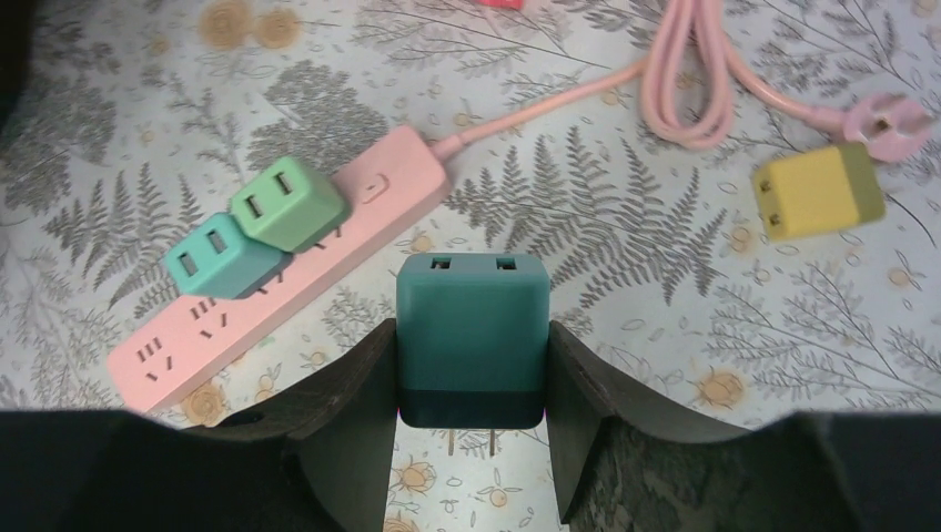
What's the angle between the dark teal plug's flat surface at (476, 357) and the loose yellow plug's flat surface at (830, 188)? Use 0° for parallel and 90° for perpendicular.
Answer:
21°
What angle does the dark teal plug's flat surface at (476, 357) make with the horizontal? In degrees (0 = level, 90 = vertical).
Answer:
21°
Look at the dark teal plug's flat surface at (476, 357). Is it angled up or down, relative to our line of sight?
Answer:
down
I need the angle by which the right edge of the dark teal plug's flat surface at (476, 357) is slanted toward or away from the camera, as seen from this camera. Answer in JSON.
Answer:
{"direction": "toward", "degrees": 3}
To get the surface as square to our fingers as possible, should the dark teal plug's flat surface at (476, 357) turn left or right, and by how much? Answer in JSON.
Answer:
{"turn": "right", "degrees": 3}
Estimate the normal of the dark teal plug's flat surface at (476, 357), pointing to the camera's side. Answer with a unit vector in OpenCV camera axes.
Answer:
[-0.06, 0.23, -0.97]
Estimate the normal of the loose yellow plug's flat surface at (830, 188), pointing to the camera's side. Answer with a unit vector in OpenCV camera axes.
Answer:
[-0.21, -0.12, -0.97]
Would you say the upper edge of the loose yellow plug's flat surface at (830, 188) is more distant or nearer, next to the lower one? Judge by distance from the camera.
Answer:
more distant
